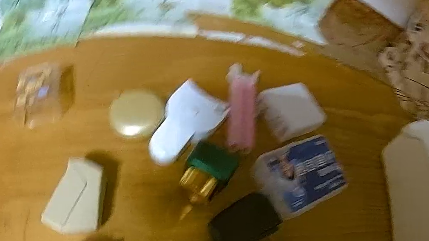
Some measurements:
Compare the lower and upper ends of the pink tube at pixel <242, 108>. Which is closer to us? Lower.
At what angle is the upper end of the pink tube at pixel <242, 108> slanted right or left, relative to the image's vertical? 1 degree right.
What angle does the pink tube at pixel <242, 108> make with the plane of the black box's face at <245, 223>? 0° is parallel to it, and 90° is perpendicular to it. 4 degrees.
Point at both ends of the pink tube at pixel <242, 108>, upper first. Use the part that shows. <242, 65> and <240, 152>
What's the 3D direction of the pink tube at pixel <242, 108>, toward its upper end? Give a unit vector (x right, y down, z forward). x=0.08, y=-0.84, z=0.54
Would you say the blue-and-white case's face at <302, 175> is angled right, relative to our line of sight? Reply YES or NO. YES
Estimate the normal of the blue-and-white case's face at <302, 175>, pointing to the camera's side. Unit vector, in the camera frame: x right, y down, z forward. x=0.23, y=-0.53, z=-0.82
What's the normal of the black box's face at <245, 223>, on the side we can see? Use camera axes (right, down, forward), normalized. x=0.15, y=-0.58, z=-0.80
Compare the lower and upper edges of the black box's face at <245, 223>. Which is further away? Upper.
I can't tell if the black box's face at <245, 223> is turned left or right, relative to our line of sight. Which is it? Right.
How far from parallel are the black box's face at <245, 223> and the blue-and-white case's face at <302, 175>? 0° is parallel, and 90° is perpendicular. 6 degrees.
